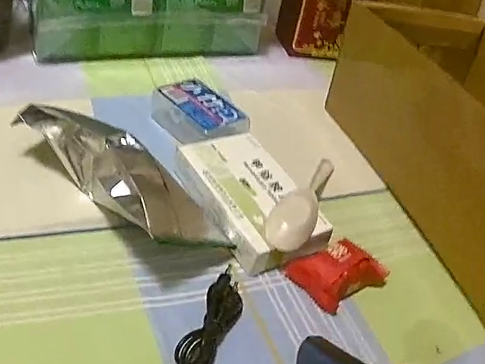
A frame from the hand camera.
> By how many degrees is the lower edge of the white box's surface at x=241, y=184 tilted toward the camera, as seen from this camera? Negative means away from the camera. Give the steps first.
Normal (right, down, forward): x=0.22, y=-0.74, z=-0.64
Result: 49
